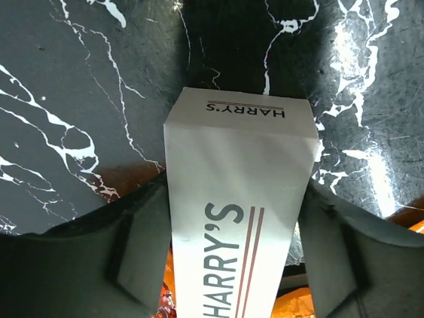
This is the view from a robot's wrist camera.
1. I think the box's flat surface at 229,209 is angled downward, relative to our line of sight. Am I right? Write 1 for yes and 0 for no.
1
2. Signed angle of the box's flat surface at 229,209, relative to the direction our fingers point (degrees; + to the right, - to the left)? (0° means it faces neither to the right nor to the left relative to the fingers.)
-3
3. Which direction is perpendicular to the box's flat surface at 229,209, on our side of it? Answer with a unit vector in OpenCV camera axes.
(-0.13, 0.57, -0.81)
